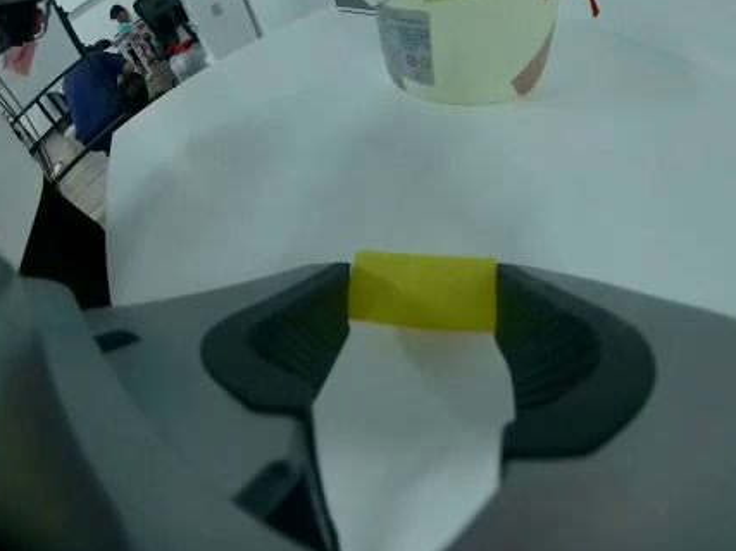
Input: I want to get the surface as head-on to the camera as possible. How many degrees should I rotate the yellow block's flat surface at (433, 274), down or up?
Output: Turn it down by 1°
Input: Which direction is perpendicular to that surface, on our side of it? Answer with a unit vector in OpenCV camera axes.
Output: (-0.25, -0.01, -0.97)
